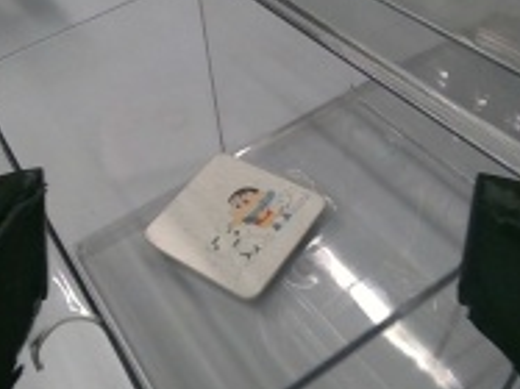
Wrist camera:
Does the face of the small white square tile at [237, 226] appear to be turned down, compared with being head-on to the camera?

No

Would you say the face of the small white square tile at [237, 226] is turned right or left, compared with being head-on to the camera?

Left

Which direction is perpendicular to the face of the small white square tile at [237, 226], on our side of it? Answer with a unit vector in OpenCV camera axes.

[-0.20, -0.59, -0.78]

